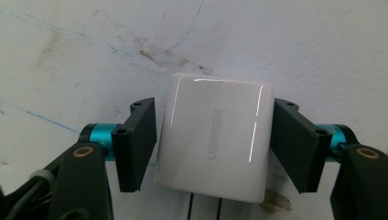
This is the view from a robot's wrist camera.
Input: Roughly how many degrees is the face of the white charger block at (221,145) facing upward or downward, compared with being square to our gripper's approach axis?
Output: Up by 25 degrees
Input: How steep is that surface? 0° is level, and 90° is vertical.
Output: 2 degrees
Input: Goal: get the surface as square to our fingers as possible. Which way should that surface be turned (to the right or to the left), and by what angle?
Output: Turn it right by 7 degrees
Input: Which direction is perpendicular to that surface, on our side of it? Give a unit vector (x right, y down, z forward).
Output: x=-0.11, y=-0.13, z=-0.99
